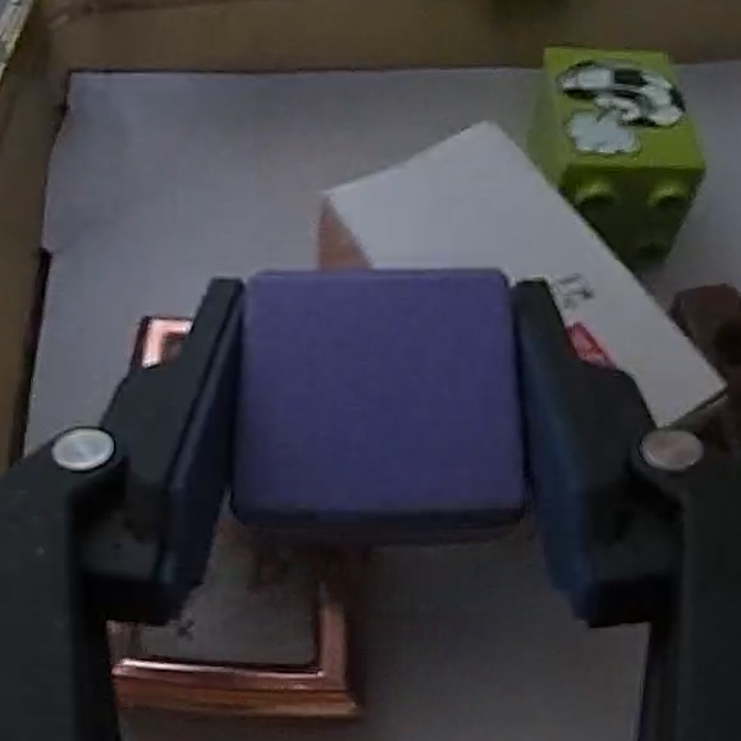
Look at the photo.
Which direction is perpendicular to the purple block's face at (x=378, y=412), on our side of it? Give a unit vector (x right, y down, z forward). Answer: (-0.02, -0.33, -0.94)
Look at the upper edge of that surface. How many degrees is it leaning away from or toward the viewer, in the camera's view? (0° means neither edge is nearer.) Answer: away by 16°
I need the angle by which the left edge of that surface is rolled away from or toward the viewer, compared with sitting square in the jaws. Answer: away by 2°
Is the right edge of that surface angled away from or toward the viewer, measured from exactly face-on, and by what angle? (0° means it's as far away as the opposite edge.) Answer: toward by 1°
